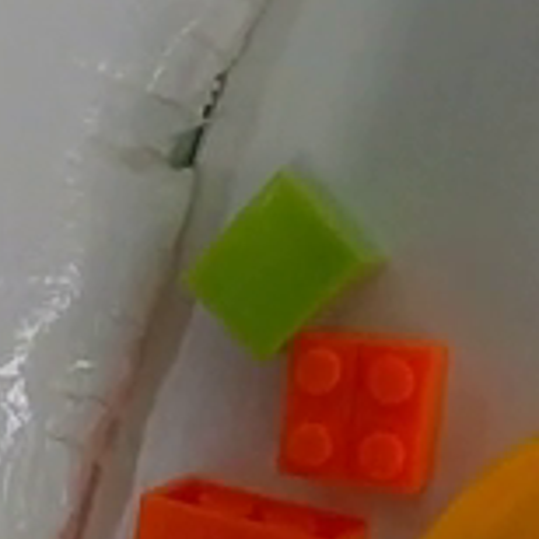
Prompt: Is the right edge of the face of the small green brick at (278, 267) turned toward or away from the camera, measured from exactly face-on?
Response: toward

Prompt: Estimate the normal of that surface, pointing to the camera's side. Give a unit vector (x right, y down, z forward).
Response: (-0.24, 0.05, -0.97)

